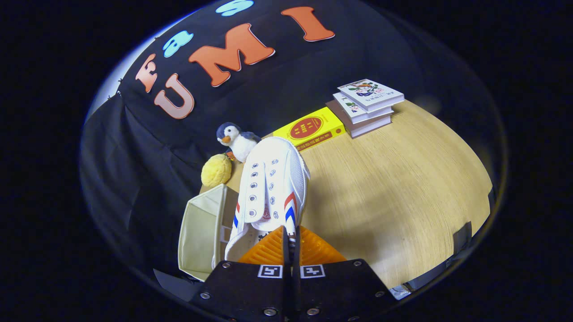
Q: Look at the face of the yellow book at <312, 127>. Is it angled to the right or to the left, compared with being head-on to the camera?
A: Left
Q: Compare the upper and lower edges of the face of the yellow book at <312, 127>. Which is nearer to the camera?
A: Lower
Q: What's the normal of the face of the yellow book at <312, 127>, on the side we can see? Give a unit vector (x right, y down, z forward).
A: [-0.49, -0.60, -0.64]
